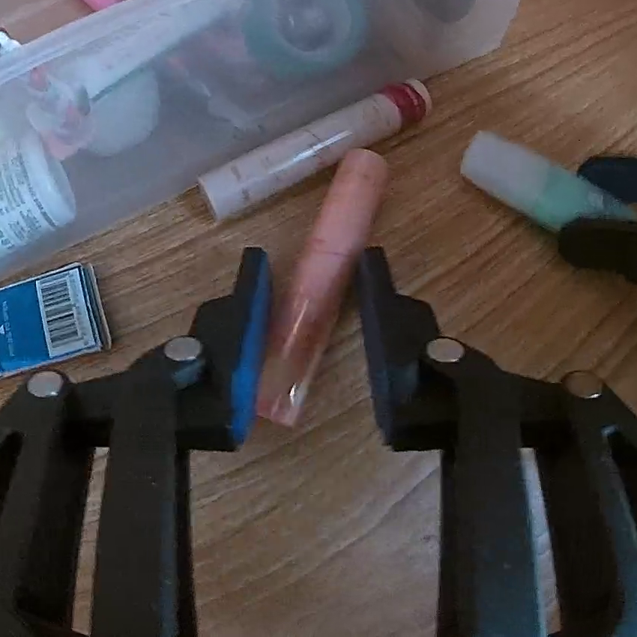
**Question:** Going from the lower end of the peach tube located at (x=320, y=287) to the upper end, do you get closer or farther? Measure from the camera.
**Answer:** farther

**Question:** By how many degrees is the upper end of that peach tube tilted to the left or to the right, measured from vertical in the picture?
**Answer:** to the right by 21 deg

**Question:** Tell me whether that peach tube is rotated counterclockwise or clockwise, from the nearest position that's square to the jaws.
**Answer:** clockwise

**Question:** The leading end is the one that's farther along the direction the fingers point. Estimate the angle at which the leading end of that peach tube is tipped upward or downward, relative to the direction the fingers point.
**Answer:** upward by 43 deg

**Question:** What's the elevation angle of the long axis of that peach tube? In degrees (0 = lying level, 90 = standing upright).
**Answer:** 5 deg

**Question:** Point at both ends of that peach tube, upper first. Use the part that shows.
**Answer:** (x=370, y=150) and (x=267, y=422)

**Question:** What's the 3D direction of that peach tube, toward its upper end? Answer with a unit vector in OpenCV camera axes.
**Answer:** (0.34, -0.92, 0.18)

